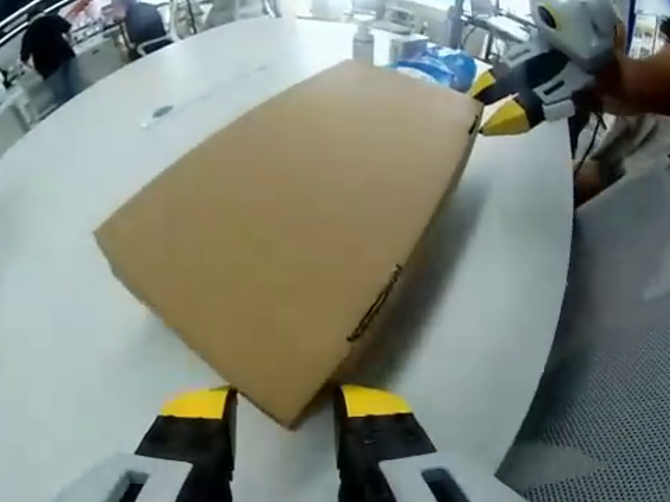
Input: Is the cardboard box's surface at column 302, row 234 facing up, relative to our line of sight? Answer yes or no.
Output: Yes.
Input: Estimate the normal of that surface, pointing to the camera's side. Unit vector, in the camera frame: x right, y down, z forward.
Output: x=0.08, y=-0.55, z=-0.83
